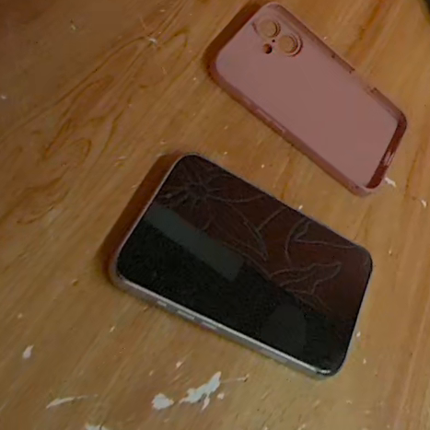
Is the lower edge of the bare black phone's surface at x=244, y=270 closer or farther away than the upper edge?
Closer.
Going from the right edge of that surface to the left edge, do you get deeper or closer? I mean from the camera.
Closer.
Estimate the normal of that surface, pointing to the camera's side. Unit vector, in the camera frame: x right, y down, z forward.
[0.41, -0.31, -0.86]
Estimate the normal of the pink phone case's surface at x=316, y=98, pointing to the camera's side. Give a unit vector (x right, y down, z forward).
[0.42, -0.33, -0.85]
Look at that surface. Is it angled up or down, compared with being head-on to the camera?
Up.
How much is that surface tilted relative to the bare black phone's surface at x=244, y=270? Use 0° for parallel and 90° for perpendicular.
1°.
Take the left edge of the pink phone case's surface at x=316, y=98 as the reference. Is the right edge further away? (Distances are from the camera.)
Yes.
